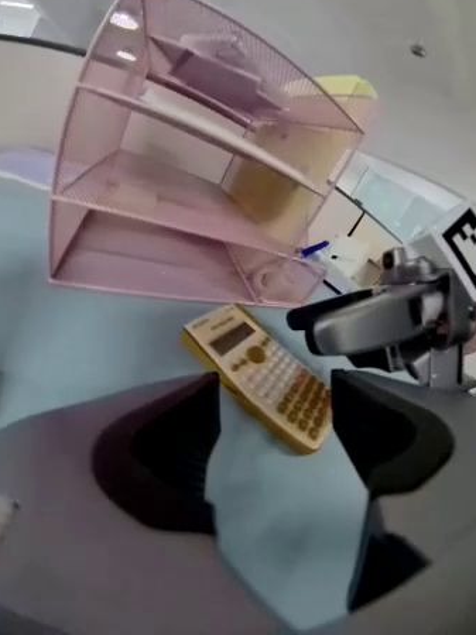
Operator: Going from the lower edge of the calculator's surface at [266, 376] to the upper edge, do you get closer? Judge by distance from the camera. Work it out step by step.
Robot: Normal (right, down, forward): x=0.37, y=-0.70, z=-0.61
Result: no
